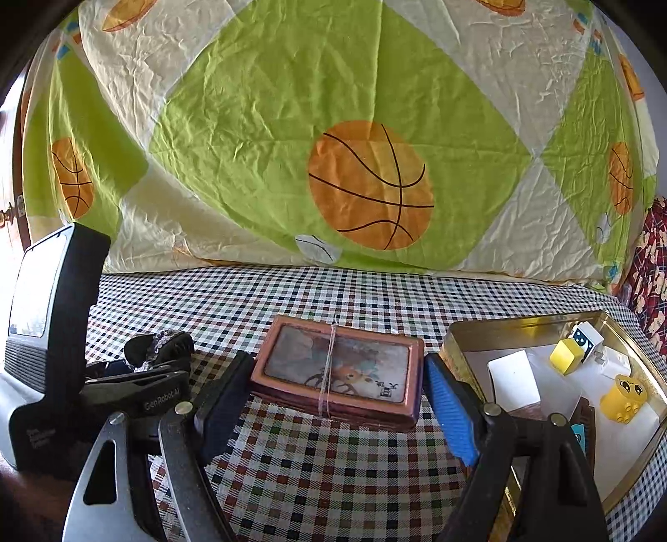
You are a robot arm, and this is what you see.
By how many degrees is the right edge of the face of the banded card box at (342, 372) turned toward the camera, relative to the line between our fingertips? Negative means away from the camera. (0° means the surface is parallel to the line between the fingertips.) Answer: 1
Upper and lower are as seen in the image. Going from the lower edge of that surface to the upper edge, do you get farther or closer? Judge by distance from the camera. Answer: Farther
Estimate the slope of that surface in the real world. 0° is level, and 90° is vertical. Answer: 16°
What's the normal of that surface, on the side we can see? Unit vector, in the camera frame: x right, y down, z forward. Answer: x=-0.02, y=-0.74, z=-0.67
